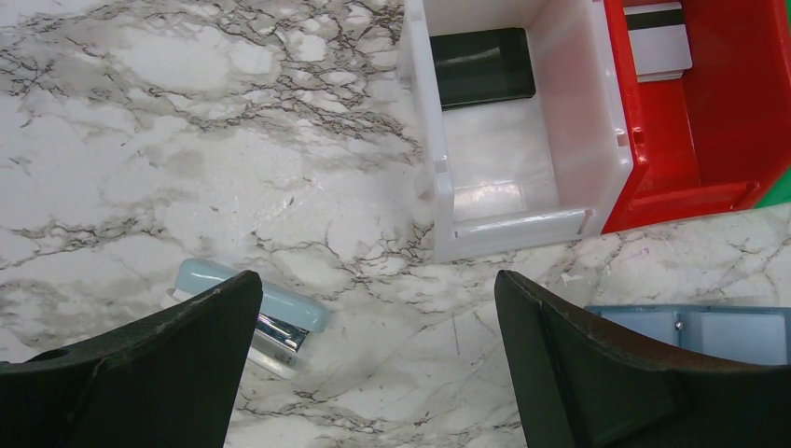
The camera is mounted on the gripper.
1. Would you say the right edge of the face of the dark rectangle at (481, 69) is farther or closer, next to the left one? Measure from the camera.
Farther.
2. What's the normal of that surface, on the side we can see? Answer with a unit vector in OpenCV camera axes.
[0.08, -0.04, -1.00]
